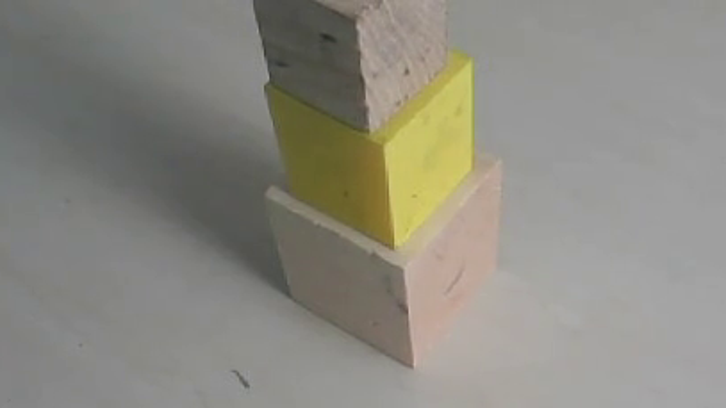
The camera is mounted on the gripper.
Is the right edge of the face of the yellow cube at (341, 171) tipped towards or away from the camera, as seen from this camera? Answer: Towards
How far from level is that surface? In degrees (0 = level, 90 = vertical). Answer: 90°
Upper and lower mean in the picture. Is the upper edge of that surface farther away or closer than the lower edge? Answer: Closer
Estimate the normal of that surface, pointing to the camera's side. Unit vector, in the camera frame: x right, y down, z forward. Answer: (-0.60, 0.62, -0.51)
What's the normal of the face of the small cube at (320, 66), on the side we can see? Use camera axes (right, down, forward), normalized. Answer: (-0.58, 0.60, -0.54)
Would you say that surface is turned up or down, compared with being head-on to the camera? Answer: Down
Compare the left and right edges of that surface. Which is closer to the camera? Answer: Right
